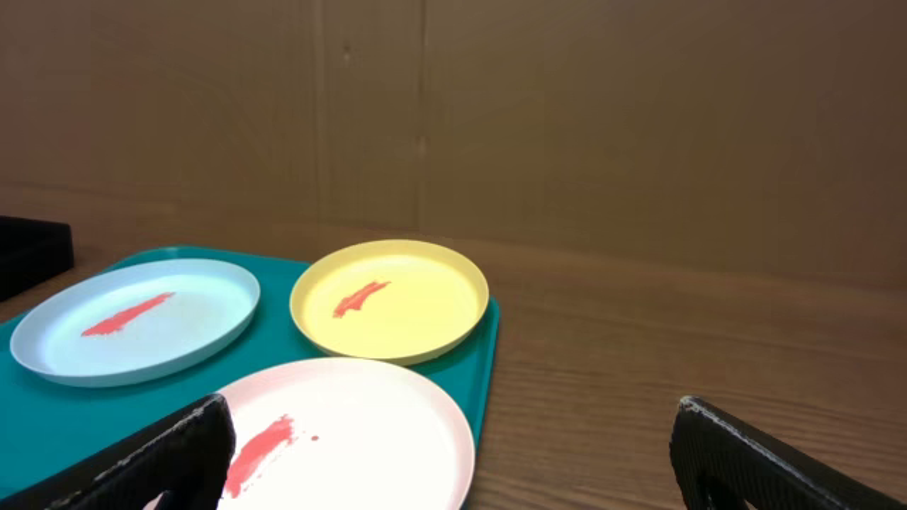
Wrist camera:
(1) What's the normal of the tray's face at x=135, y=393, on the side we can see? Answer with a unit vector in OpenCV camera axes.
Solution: x=0.05, y=-0.90, z=-0.44
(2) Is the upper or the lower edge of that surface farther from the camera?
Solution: The upper edge.
